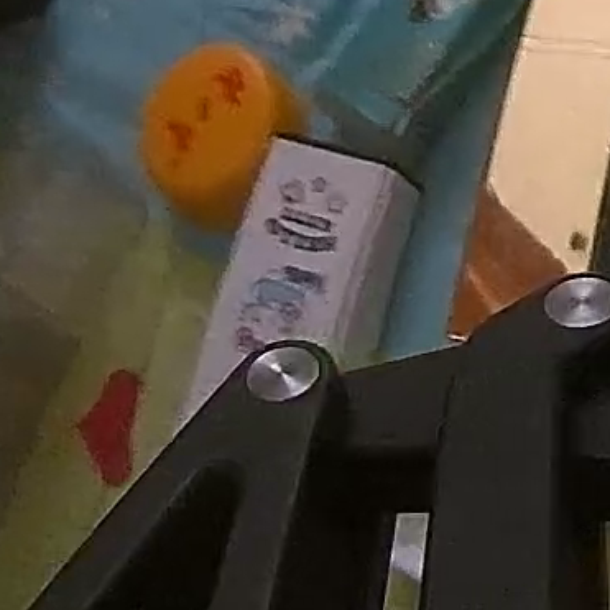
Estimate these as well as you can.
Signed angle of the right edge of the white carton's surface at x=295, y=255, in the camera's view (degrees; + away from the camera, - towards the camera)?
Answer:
-32
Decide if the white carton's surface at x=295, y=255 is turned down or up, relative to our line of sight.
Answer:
Up
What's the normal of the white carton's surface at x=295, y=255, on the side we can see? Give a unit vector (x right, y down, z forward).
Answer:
x=-0.51, y=-0.28, z=-0.82
